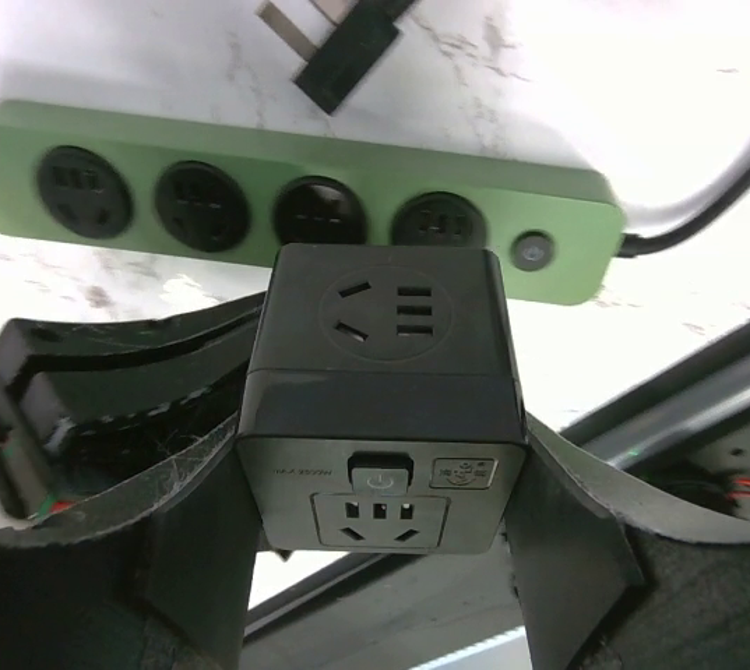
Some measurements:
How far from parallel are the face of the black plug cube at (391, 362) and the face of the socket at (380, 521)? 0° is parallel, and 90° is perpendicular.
84°
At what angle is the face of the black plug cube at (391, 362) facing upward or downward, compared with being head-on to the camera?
38° upward
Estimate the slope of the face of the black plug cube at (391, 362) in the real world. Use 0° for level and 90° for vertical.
77°
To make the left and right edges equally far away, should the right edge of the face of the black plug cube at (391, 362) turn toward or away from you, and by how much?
turn it 4° toward me
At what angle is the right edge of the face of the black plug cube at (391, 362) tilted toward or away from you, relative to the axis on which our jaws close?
3° away from me
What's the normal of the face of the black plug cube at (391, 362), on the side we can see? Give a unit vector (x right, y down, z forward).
x=0.03, y=-0.65, z=-0.76
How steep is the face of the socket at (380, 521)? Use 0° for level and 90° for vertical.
8°
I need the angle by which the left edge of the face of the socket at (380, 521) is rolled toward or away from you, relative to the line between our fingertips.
1° away from me
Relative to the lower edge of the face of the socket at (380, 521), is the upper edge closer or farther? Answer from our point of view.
closer
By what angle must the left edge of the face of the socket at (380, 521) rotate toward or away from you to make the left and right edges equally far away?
turn it 3° toward me
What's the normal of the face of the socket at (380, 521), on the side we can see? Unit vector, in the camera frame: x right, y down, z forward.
x=-0.03, y=0.69, z=-0.72
